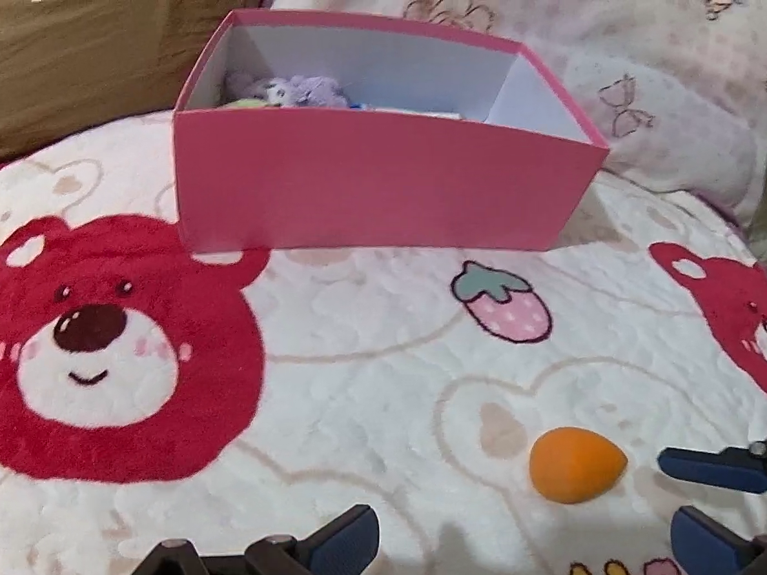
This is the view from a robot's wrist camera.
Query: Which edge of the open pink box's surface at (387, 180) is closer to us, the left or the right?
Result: left
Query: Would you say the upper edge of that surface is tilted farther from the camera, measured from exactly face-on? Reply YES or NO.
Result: NO
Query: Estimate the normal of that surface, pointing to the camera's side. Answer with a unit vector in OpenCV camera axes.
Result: (0.16, 0.76, -0.64)
